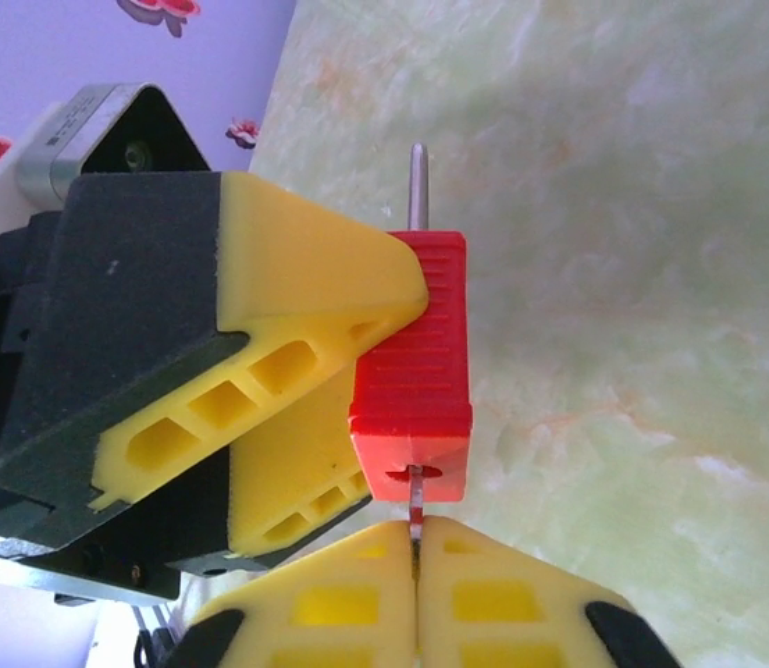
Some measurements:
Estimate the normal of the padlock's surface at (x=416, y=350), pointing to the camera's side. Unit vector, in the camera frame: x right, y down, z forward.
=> (-0.12, -0.51, -0.85)
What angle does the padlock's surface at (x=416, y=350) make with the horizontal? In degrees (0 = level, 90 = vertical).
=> 46°
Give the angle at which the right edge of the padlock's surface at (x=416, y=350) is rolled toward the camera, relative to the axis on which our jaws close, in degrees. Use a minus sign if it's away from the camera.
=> 4
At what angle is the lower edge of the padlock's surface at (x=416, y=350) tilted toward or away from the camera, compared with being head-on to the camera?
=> toward by 29°
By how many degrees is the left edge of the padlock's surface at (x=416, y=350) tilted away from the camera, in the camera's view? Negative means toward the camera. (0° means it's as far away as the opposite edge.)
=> 4
